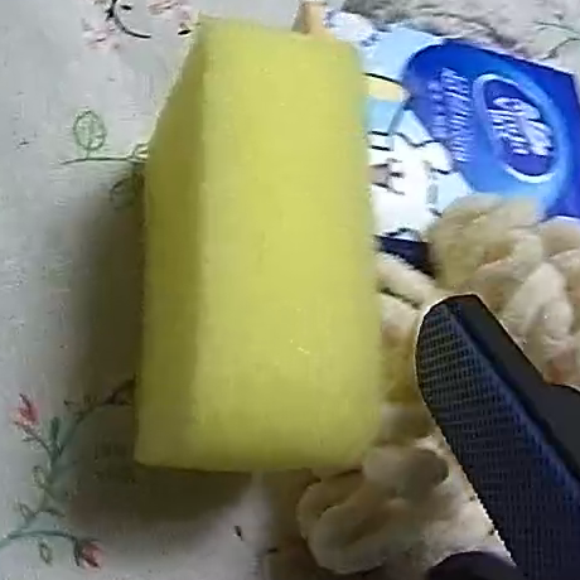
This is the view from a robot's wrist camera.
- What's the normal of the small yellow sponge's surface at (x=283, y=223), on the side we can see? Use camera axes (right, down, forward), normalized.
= x=0.36, y=-0.26, z=-0.90
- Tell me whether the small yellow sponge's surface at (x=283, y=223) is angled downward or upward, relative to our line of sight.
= Up.
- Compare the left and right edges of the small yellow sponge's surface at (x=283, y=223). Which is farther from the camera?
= Right.
